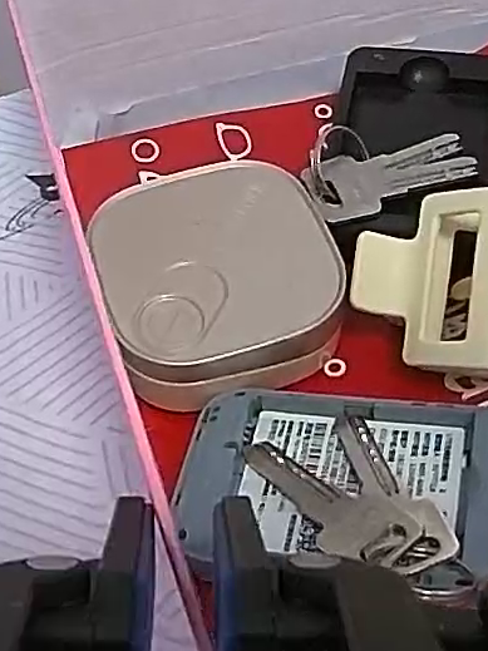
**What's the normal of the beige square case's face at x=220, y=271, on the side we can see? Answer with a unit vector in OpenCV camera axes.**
(-0.04, -0.56, -0.83)

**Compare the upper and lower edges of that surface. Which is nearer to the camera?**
lower

